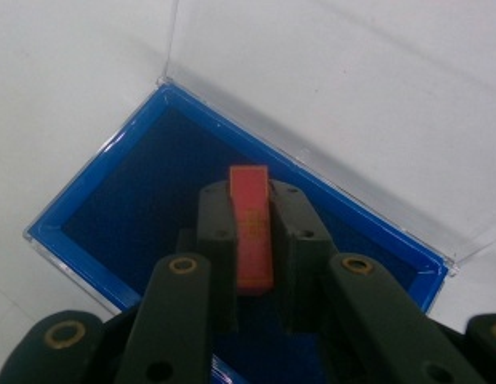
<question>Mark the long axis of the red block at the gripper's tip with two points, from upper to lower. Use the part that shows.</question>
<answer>(249,166) and (257,295)</answer>
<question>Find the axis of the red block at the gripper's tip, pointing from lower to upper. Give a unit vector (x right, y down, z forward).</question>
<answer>(-0.05, -0.91, 0.41)</answer>
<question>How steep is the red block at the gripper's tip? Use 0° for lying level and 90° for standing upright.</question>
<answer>6°.</answer>
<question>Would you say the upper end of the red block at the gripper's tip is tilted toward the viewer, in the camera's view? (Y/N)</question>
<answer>N</answer>
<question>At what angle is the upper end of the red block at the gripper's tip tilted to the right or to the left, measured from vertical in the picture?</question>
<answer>3° to the left.</answer>
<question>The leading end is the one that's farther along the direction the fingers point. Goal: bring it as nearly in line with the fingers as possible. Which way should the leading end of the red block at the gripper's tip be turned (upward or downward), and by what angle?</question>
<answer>Turn it 48° downward.</answer>
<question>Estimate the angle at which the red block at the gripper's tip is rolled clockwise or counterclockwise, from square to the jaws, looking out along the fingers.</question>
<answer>1° counterclockwise.</answer>
